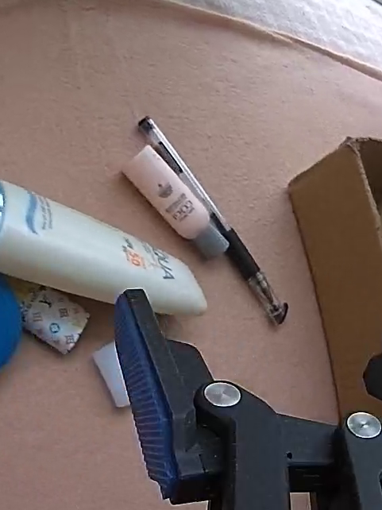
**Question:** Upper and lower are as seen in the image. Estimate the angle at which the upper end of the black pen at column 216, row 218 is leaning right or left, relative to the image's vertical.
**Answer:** 35° left

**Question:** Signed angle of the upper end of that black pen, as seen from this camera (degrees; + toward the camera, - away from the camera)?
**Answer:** 5

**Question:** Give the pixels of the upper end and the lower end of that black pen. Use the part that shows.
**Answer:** column 143, row 117 and column 284, row 321

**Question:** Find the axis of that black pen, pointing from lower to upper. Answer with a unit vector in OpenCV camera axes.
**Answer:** (-0.57, -0.81, -0.12)

